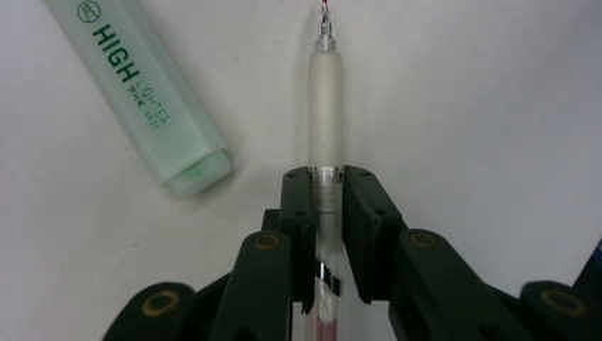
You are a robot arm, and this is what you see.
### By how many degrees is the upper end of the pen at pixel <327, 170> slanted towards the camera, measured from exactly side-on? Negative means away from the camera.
-6

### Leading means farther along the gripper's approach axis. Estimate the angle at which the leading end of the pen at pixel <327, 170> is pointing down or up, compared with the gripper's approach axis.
Up by 68 deg

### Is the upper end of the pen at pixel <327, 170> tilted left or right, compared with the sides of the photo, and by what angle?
Left by 2 deg

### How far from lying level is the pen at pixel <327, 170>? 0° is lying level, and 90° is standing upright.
3 deg

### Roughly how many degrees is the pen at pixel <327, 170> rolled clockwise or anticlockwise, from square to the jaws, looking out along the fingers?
Anticlockwise by 1 deg

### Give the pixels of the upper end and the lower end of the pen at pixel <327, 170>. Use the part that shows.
<322, 0> and <331, 340>

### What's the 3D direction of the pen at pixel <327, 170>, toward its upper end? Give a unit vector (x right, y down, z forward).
(-0.02, -1.00, 0.08)

